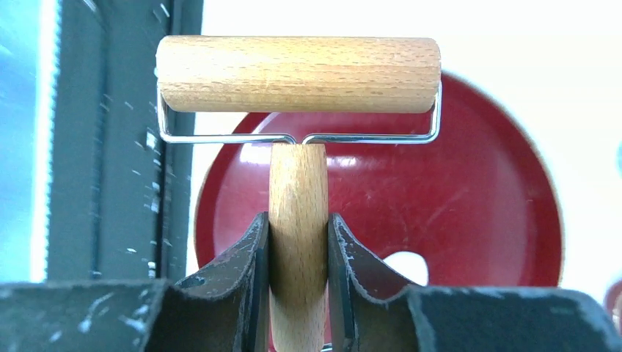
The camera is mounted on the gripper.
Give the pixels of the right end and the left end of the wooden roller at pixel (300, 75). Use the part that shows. (440, 75) and (157, 76)
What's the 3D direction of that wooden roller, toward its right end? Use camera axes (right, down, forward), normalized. [1.00, 0.00, 0.00]
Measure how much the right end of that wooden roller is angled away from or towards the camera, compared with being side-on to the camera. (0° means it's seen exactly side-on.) towards by 2 degrees
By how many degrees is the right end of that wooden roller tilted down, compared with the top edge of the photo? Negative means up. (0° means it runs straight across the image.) 0
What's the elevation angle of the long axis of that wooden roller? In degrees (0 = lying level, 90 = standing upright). 6 degrees
